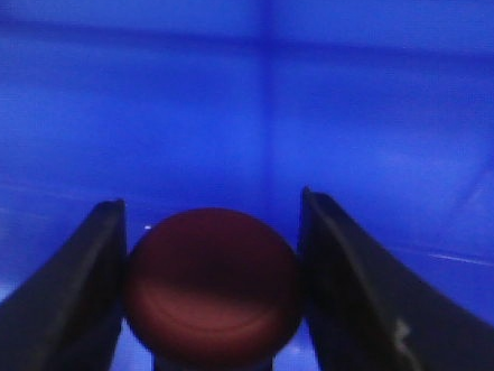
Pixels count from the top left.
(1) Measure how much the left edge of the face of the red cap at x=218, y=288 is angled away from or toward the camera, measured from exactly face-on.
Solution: 4 degrees toward
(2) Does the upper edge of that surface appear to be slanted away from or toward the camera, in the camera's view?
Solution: away
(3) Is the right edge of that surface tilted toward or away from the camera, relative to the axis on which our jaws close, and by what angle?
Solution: 4 degrees away
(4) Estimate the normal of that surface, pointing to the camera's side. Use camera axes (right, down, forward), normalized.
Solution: x=0.09, y=-0.63, z=-0.77
